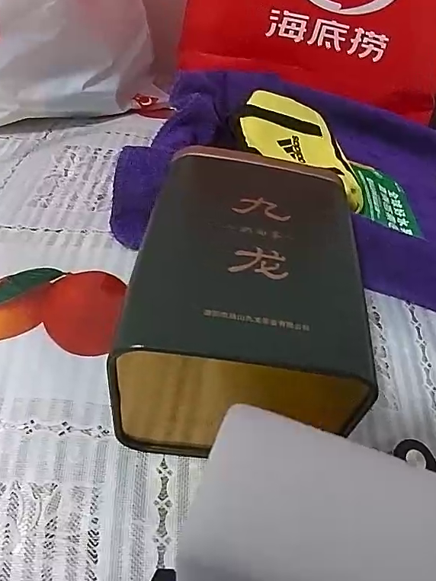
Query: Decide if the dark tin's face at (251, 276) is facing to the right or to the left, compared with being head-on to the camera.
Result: right
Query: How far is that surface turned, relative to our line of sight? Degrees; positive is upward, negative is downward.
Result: 47
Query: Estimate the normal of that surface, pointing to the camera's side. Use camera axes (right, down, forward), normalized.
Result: x=0.13, y=-0.70, z=-0.70
